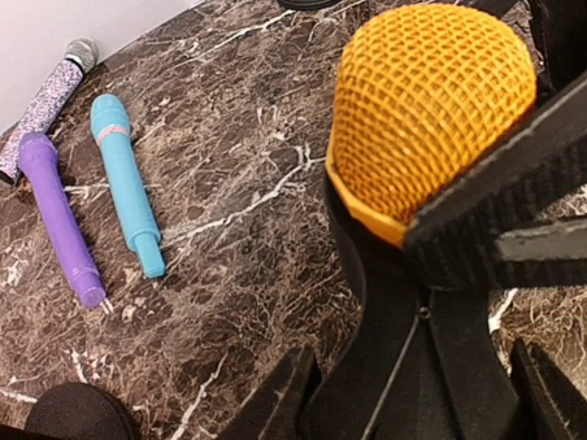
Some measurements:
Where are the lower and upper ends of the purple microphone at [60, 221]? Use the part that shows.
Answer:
[96, 305] and [31, 133]
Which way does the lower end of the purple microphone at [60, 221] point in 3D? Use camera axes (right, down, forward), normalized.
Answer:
[0.61, 0.64, -0.47]
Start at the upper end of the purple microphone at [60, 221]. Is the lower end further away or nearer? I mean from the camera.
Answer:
Nearer
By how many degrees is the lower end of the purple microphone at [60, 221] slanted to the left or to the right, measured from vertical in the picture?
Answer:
To the right by 21 degrees
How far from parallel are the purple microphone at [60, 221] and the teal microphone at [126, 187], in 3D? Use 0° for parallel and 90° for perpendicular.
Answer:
10 degrees
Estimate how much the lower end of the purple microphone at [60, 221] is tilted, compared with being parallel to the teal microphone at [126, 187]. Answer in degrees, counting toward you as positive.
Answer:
4
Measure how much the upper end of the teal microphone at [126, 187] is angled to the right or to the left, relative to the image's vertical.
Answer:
To the left by 17 degrees
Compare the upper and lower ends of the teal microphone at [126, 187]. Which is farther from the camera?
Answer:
The upper end
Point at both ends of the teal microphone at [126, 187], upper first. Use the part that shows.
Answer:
[102, 95] and [157, 277]
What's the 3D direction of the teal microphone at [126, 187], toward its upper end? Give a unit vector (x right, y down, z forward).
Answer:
[-0.47, -0.74, 0.48]
